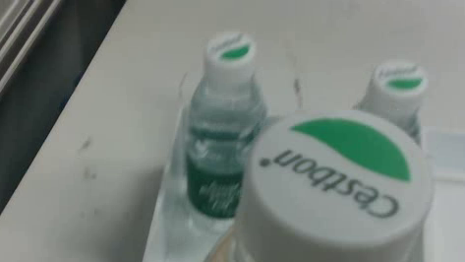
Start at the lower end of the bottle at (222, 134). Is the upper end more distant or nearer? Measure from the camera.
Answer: nearer
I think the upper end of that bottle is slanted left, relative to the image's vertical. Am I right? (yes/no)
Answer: no
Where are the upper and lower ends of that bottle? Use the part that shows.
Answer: (239, 32) and (207, 230)
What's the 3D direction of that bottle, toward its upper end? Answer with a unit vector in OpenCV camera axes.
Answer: x=0.13, y=-0.75, z=-0.65
